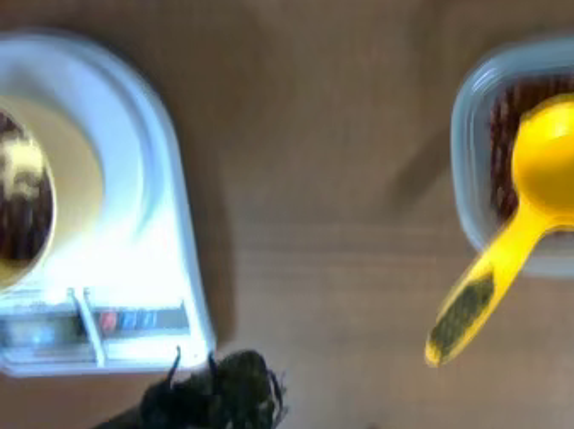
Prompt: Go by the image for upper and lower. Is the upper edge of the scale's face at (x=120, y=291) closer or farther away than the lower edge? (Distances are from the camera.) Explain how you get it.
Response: Normal (right, down, forward): x=-0.45, y=0.30, z=-0.84
Result: closer

